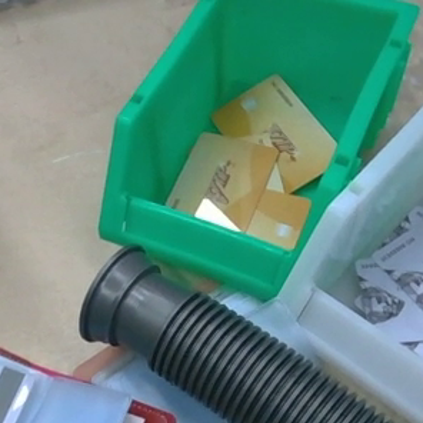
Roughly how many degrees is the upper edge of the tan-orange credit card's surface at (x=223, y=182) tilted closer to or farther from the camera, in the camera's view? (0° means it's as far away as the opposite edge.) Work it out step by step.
Normal (right, down, forward): x=-0.06, y=-0.57, z=-0.82
Result: farther by 37°
